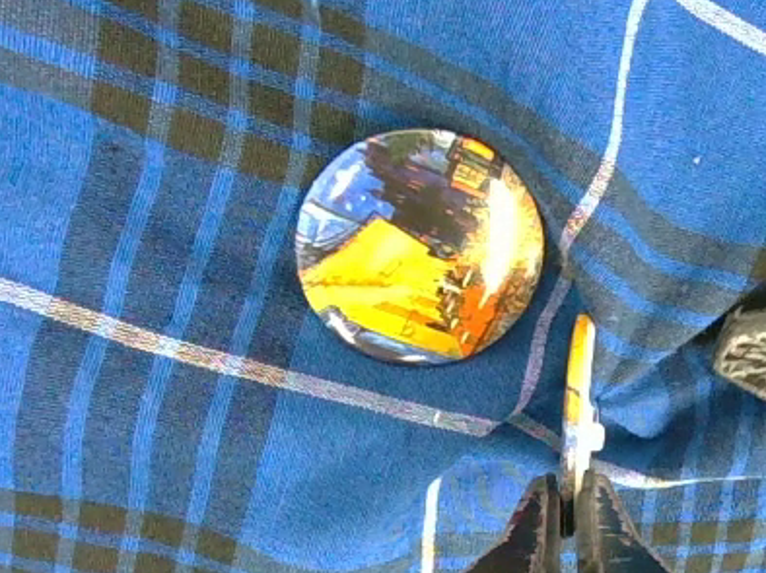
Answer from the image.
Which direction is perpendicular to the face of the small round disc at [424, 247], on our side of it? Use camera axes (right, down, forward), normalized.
[0.07, 0.21, -0.98]
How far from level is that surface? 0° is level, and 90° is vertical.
4 degrees
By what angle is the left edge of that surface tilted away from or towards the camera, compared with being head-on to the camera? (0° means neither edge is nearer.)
7 degrees towards
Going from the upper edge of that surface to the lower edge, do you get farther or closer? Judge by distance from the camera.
Farther
